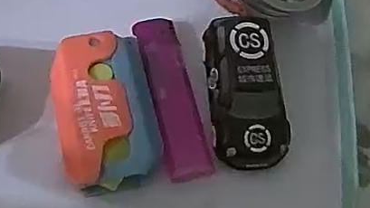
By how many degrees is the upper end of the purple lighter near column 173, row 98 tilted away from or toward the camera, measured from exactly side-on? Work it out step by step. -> Ends: upper column 152, row 18; lower column 194, row 178
Axis, lower to upper (right, down, forward): [-0.24, -0.89, 0.38]
Result: 24° away
